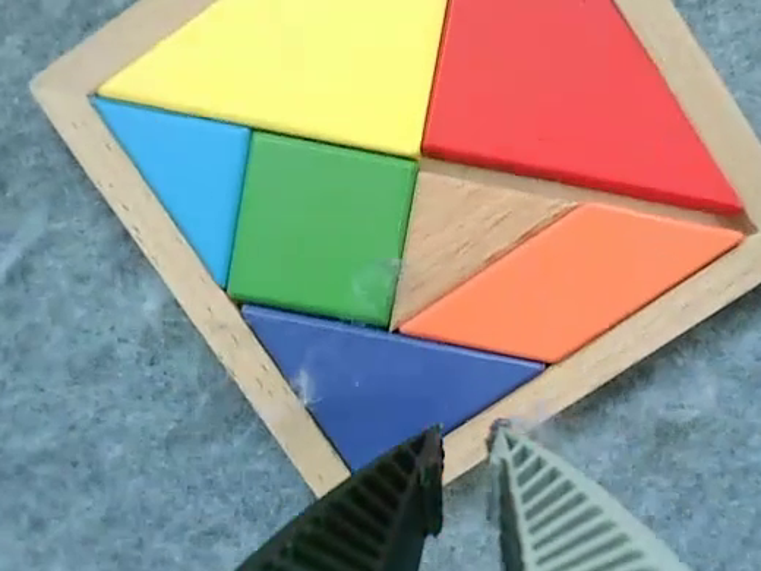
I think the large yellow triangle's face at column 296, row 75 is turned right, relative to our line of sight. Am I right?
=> No
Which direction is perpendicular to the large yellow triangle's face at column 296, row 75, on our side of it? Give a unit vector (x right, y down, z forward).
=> x=-0.15, y=-0.02, z=-0.99
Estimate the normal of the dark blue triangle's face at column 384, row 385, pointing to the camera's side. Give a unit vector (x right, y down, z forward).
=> x=-0.13, y=0.07, z=-0.99
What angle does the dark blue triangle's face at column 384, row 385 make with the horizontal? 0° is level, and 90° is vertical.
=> 4°
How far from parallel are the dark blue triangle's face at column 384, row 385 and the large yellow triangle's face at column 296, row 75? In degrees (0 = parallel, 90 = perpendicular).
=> 5°
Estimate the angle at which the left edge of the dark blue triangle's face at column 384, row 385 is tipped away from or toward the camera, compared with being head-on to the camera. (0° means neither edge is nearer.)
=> Away by 7°
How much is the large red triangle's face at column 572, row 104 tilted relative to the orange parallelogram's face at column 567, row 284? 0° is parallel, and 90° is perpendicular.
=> 2°
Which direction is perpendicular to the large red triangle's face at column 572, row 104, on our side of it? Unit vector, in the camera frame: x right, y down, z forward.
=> x=-0.13, y=-0.03, z=-0.99
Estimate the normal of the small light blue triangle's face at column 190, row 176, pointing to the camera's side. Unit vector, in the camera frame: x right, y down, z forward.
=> x=-0.13, y=0.00, z=-0.99
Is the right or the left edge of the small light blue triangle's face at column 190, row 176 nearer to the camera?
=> Right
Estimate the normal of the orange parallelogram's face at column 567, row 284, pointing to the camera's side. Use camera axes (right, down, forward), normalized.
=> x=-0.13, y=0.01, z=-0.99
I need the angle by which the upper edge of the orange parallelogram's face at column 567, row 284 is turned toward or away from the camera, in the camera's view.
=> 0°
